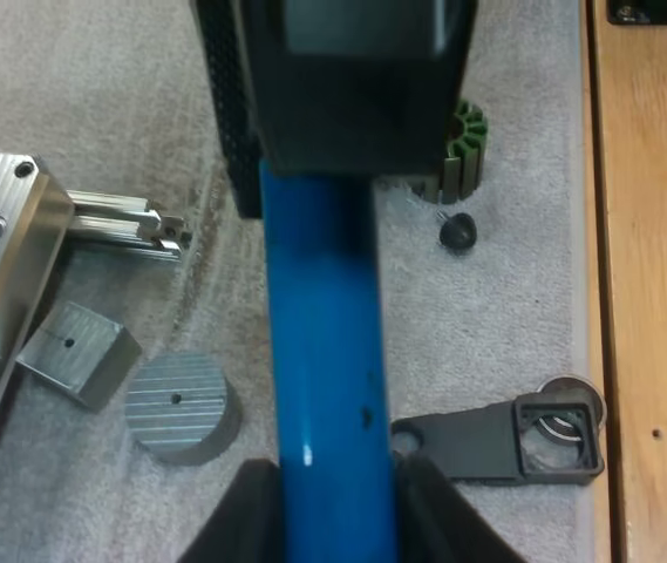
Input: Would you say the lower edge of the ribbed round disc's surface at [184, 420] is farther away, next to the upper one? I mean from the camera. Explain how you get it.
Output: Normal (right, down, forward): (-0.11, -0.46, -0.88)
Result: Nope.
